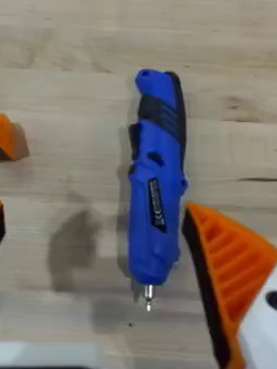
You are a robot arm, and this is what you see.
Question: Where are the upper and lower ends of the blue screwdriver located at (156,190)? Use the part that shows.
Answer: (163,69) and (148,309)

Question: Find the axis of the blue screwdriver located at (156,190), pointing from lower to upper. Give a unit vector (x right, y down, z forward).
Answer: x=0.07, y=-0.98, z=0.17

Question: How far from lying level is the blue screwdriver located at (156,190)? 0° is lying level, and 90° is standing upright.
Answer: 2 degrees

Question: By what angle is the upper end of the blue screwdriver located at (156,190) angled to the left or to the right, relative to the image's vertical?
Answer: to the right by 4 degrees

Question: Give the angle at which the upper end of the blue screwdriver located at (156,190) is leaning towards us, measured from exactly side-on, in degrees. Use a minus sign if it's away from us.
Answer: -10

